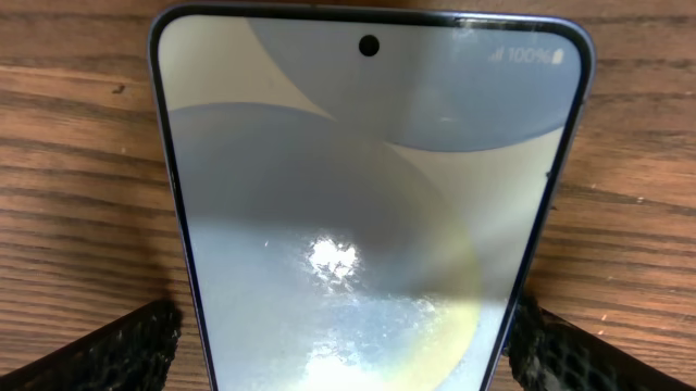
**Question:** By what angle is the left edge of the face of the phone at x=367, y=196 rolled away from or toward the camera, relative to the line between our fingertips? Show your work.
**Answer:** Normal (right, down, forward): (-0.02, 0.42, -0.91)
Line between the fingertips: (1.00, 0.01, 0.00)
Result: away by 1 degree

